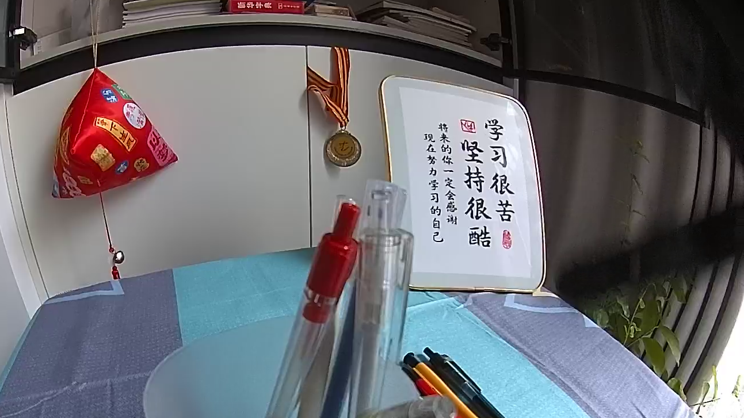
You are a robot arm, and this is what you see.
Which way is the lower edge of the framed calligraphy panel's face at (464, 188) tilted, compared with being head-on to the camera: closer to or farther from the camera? closer
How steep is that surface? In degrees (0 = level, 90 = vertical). 65°
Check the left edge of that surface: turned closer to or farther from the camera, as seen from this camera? closer
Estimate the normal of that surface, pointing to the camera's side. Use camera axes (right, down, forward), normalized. x=0.20, y=-0.19, z=-0.96
